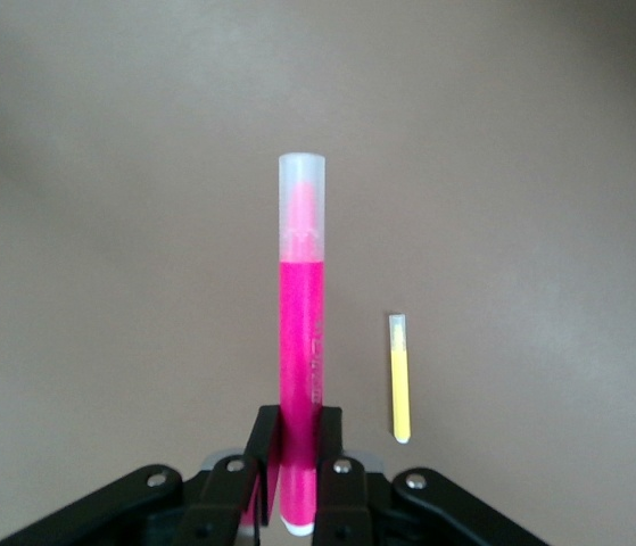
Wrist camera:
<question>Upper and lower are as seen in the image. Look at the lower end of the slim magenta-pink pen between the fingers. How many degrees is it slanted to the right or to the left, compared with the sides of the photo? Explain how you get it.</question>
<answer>Ends: lower <298, 535>; upper <304, 153>
Result: To the left by 1°.</answer>
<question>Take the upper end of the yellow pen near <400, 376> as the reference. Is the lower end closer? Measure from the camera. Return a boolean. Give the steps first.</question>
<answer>Ends: lower <402, 443>; upper <397, 314>
Axis, upper to lower (right, down, forward): [0.07, 0.99, 0.15]
Result: False</answer>
